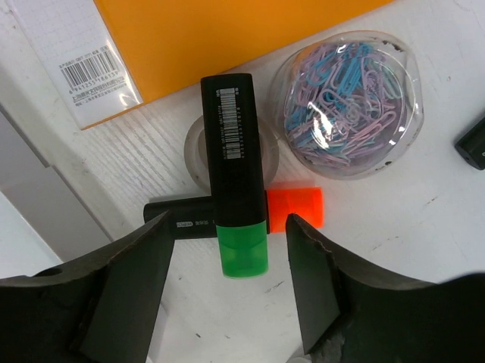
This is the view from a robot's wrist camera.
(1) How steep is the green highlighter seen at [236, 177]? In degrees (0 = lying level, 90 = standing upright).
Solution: 4 degrees
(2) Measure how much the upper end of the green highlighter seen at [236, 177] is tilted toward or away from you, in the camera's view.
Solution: toward by 17 degrees
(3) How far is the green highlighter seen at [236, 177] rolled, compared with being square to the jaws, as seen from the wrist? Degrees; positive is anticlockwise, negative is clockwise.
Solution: 7
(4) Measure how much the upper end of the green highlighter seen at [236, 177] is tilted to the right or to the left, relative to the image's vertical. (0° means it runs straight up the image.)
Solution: left by 6 degrees
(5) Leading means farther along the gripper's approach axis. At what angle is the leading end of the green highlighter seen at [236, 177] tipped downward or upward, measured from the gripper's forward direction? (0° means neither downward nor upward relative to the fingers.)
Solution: up by 56 degrees
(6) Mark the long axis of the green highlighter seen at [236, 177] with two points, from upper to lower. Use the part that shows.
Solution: [225, 74] and [246, 278]
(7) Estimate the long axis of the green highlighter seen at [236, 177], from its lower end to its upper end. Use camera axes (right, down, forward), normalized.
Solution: (-0.09, -0.96, -0.27)
